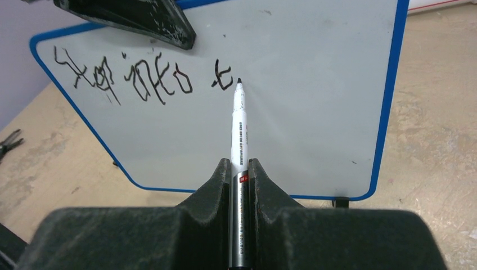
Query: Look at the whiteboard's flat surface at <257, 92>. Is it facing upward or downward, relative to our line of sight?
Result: down
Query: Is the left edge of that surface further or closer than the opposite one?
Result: further
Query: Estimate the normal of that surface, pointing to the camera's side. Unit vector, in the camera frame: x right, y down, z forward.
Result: x=-0.20, y=0.64, z=-0.74
